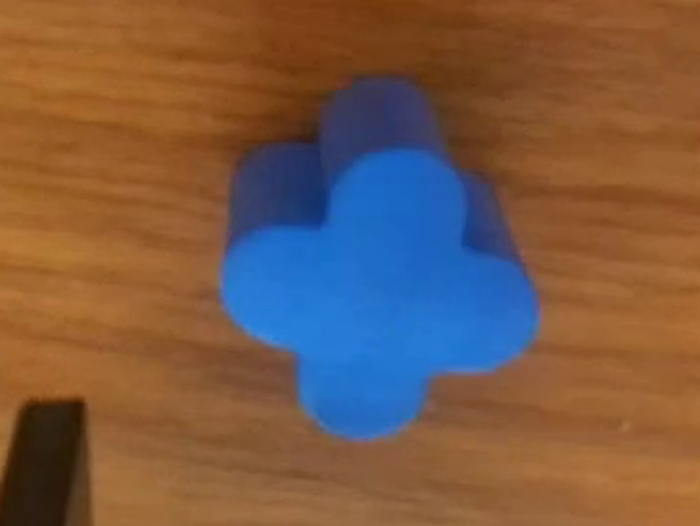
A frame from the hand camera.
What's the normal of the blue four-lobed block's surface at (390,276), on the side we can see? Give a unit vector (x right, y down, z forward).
(0.02, 0.40, -0.92)

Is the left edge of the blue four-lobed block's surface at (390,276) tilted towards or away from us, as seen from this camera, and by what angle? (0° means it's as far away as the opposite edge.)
towards us by 3°

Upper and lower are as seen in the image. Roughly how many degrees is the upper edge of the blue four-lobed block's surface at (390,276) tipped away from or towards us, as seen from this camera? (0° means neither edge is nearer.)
towards us by 24°

